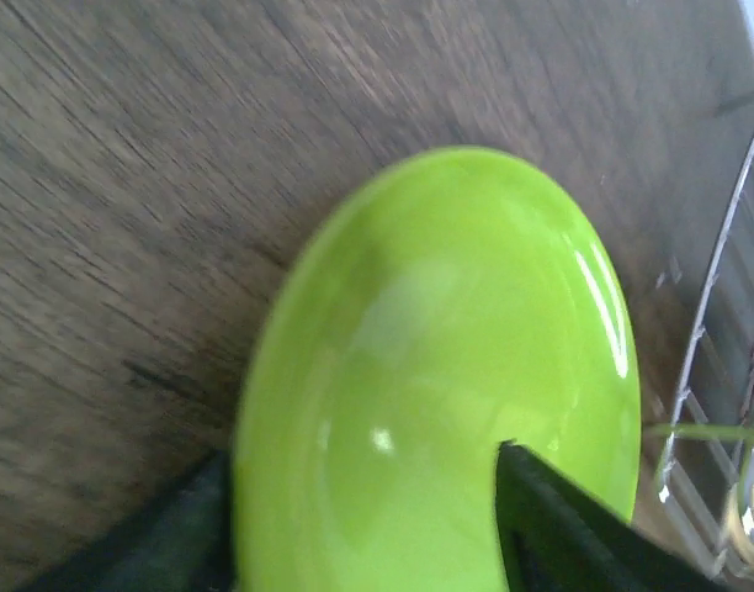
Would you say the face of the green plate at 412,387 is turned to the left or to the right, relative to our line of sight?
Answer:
to the right
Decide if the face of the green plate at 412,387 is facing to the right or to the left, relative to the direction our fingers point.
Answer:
to the right
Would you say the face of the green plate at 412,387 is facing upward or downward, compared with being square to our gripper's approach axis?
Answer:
upward
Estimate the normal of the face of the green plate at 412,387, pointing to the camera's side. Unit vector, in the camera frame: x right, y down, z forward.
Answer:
[0.58, -0.04, -0.81]
